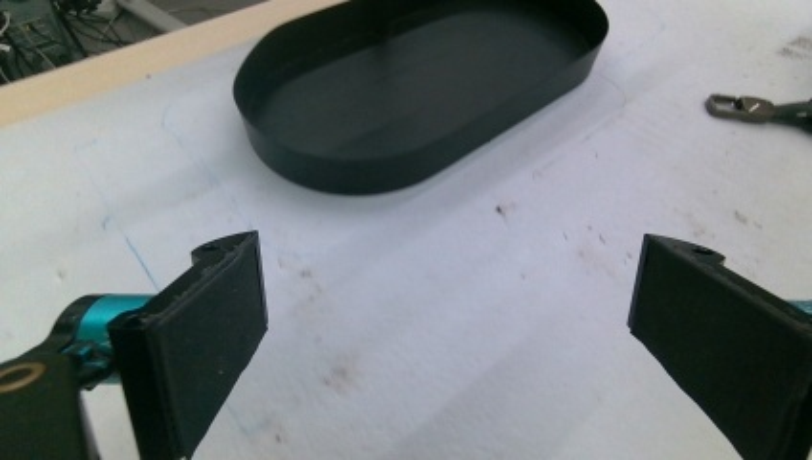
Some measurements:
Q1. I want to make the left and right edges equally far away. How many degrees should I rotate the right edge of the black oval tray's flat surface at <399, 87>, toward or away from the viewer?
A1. turn it toward the viewer by 5 degrees

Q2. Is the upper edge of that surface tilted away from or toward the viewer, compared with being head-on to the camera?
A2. away

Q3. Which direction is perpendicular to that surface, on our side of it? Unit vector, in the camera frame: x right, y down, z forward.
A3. (0.06, -0.57, -0.82)

